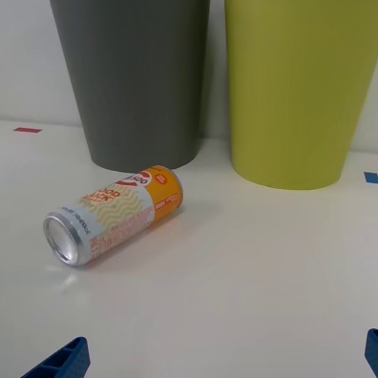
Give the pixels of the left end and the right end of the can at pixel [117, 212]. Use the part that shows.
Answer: [52, 248] and [178, 179]
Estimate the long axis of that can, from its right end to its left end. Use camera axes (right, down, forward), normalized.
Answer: x=-0.62, y=0.37, z=-0.69
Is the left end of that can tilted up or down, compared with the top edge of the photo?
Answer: down
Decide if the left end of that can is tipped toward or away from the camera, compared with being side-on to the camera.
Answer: toward the camera
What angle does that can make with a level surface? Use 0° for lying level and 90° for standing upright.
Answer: 1 degree
